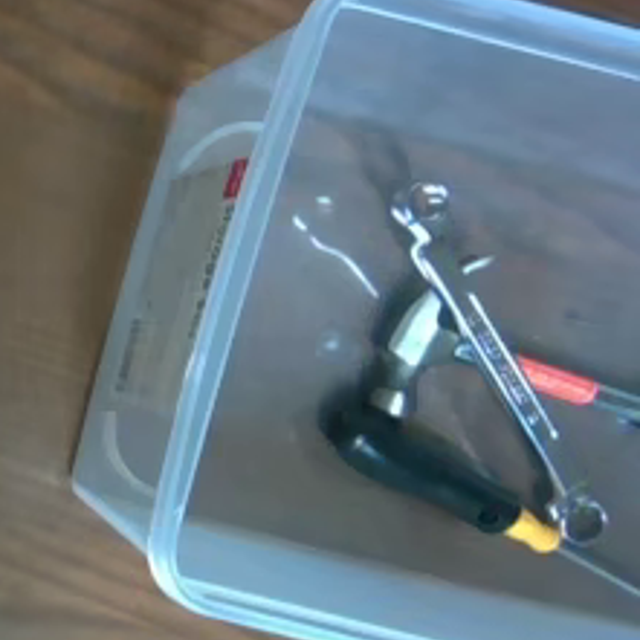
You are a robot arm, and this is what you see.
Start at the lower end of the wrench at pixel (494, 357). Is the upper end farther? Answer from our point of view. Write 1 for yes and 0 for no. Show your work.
Ends: upper (397, 193); lower (604, 539)
Axis, lower to upper (right, down, forward): (-0.44, -0.83, -0.34)
Result: 0
